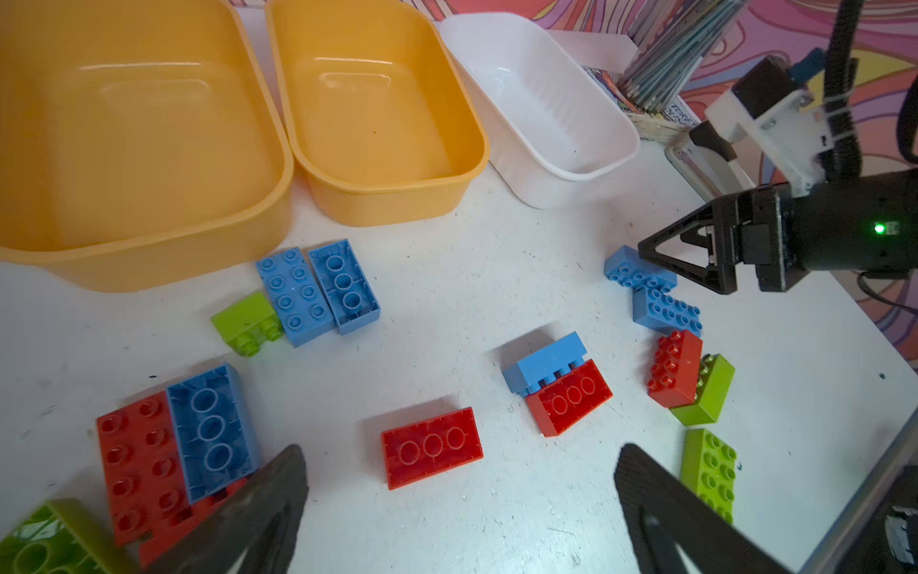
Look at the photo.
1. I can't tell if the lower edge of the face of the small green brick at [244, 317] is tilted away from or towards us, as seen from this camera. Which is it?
Towards us.
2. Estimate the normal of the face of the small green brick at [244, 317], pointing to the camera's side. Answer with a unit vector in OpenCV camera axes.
x=0.27, y=-0.44, z=-0.86
